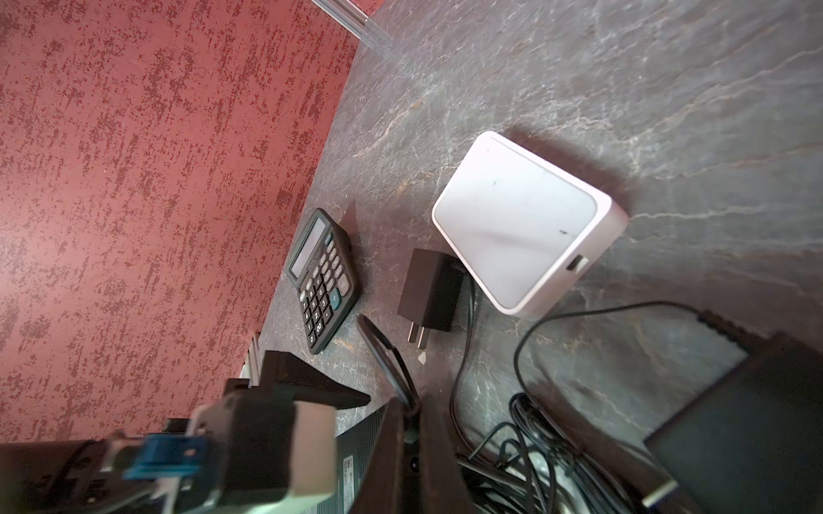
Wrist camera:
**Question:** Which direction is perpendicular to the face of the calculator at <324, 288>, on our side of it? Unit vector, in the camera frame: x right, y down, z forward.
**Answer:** x=-0.71, y=-0.17, z=-0.68

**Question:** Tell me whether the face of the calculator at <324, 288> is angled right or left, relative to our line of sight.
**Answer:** left

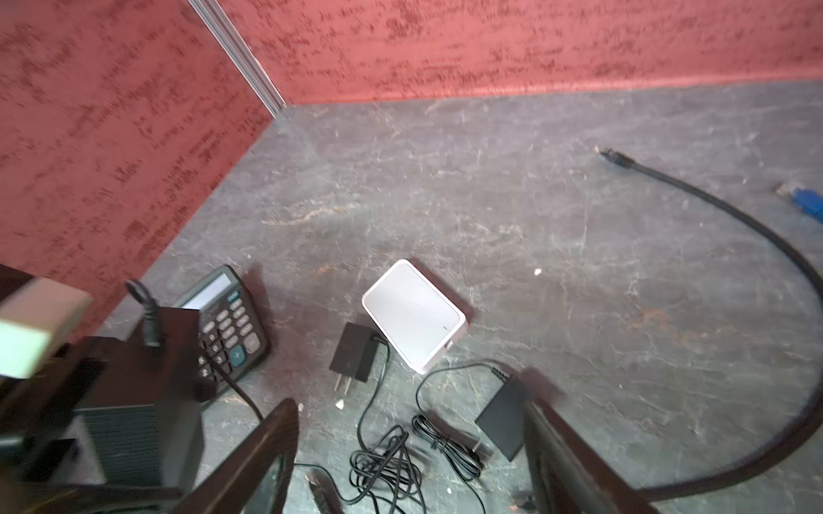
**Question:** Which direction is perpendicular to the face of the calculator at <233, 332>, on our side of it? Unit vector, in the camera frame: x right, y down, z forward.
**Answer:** x=-0.20, y=-0.44, z=-0.87

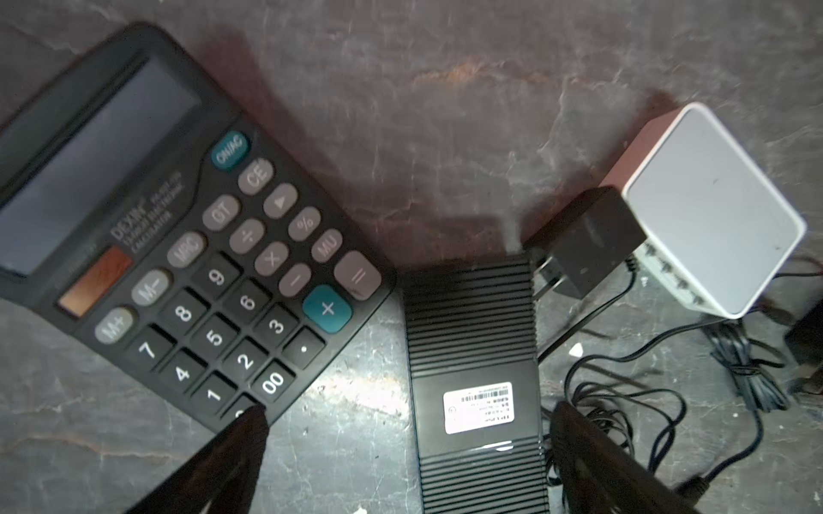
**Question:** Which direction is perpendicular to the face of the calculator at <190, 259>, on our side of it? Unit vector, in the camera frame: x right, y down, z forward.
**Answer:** x=0.24, y=0.17, z=-0.96

